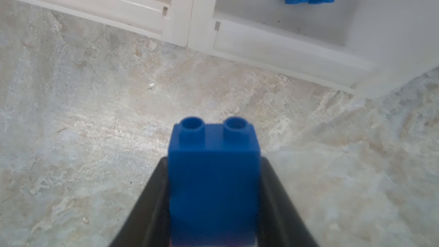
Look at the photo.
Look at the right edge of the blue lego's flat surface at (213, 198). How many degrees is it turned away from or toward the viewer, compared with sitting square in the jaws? away from the viewer by 2 degrees
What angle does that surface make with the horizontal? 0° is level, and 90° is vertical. 3 degrees
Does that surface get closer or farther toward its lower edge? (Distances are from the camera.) farther
